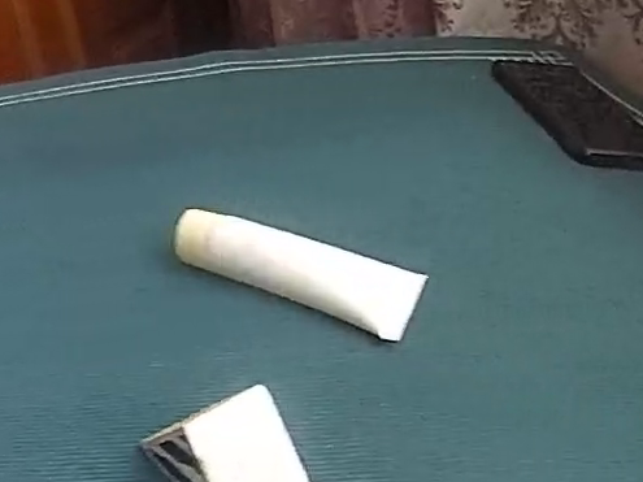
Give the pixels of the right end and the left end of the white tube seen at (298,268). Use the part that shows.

(417,313) and (176,228)

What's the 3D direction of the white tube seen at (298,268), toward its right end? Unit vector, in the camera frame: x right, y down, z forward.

[0.94, 0.28, -0.21]

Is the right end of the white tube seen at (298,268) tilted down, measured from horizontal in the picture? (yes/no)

Yes

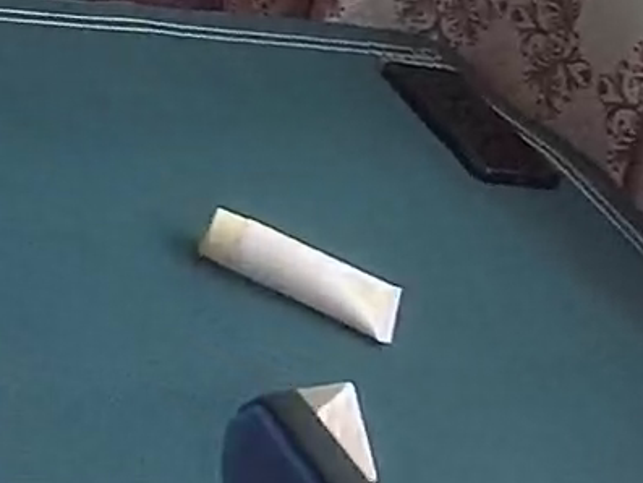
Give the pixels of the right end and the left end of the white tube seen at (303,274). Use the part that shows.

(402,321) and (204,228)

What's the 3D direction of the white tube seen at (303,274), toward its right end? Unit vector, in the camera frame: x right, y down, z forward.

[0.90, 0.41, 0.17]

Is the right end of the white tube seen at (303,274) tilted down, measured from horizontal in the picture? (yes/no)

Yes

